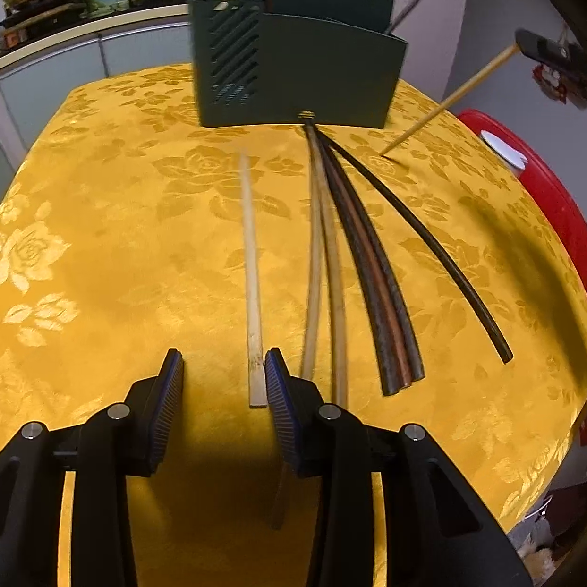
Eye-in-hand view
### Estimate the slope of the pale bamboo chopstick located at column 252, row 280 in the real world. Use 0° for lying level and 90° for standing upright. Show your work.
Ends: upper column 243, row 153; lower column 256, row 407
Axis, lower to upper (right, down, forward): (-0.11, -0.86, 0.50)
Up: (0.19, -0.51, -0.84)
Result: 0 degrees

